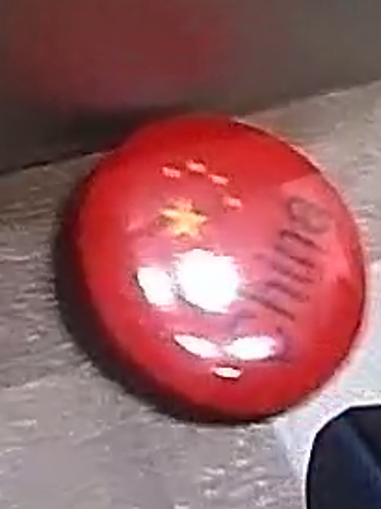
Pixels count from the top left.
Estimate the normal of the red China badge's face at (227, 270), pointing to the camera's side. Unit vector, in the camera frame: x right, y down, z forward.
x=0.33, y=-0.39, z=-0.86
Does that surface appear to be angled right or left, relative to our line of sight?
right
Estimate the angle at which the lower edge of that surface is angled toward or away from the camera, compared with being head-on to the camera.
24° toward
